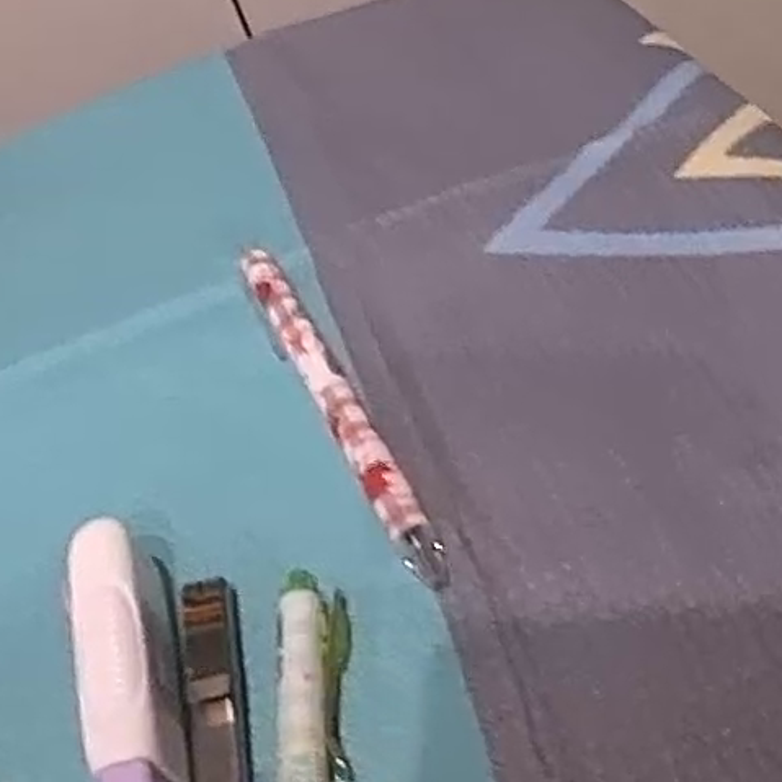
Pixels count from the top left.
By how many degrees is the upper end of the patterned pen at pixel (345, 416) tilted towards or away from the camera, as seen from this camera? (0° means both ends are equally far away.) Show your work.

Ends: upper (247, 250); lower (438, 584)
Axis, lower to upper (right, down, forward): (-0.39, -0.61, 0.69)
Result: 46 degrees away from the camera.

